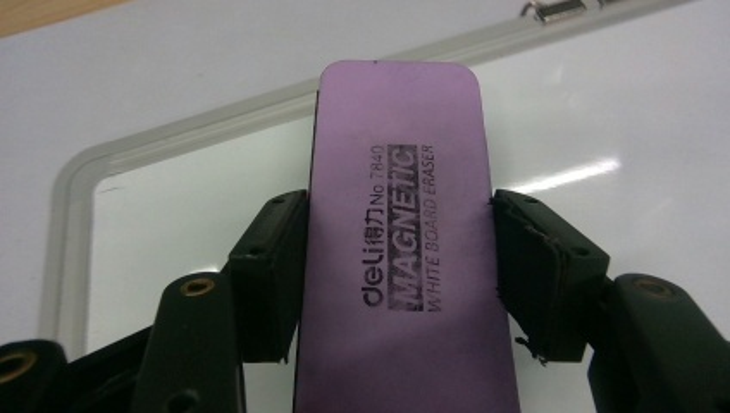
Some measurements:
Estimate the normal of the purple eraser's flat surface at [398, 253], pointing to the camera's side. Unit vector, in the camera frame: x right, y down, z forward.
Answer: x=0.01, y=-0.37, z=-0.93
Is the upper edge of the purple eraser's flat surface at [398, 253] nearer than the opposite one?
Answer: No.
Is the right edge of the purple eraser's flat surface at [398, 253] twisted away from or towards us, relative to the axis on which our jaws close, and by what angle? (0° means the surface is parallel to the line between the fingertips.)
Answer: 1 degree away from us.
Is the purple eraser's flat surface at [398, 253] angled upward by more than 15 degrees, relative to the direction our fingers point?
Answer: Yes.
